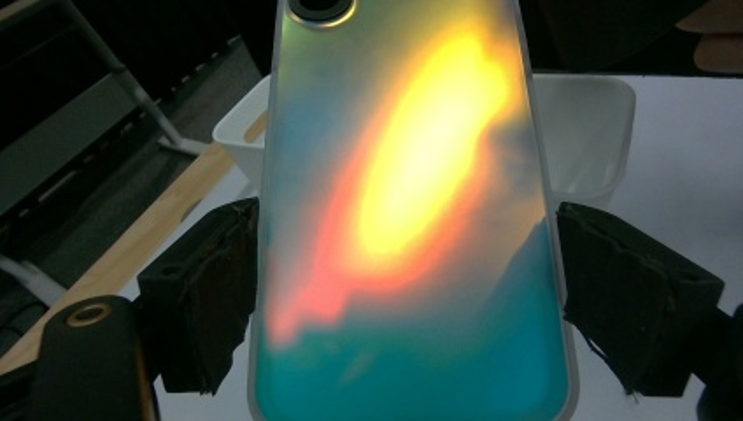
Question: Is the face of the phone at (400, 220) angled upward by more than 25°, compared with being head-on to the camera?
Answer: No

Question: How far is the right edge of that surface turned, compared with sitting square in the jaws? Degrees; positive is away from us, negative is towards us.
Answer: 3

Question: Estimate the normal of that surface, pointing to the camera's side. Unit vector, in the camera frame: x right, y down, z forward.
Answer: (0.04, -0.26, -0.96)

